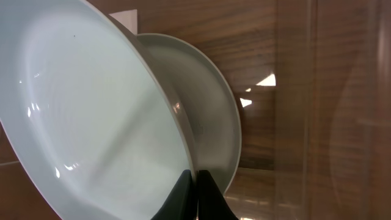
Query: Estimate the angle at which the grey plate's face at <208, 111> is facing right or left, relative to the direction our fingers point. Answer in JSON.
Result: {"direction": "left", "degrees": 15}
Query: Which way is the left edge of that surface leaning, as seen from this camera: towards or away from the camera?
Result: Away.
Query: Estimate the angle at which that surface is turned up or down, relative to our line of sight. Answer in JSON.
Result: {"direction": "down", "degrees": 3}
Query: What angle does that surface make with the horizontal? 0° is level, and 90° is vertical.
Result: 5°.
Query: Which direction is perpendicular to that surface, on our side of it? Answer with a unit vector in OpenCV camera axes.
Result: (-0.24, 0.05, -0.97)
